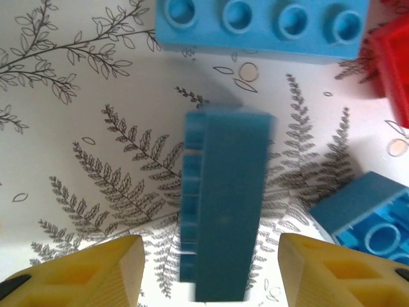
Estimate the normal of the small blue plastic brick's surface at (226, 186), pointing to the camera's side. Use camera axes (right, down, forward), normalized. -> (0.04, 0.26, -0.96)
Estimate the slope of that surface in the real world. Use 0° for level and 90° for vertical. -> 1 degree
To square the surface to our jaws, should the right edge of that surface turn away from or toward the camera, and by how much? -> turn it 3 degrees toward the camera
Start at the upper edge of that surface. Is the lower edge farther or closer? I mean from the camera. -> farther
